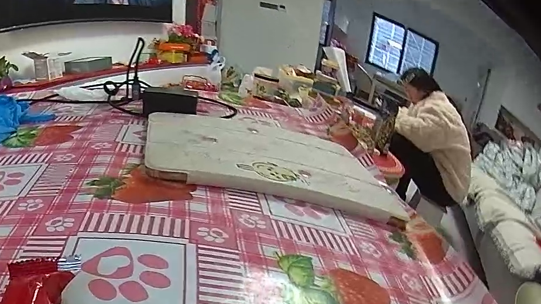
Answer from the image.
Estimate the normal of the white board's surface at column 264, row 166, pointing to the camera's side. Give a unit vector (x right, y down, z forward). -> x=0.23, y=-0.92, z=-0.31
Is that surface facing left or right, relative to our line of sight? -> Right.
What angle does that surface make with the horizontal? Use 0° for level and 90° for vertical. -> 0 deg.
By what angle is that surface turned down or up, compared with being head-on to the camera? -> Up by 69 deg.
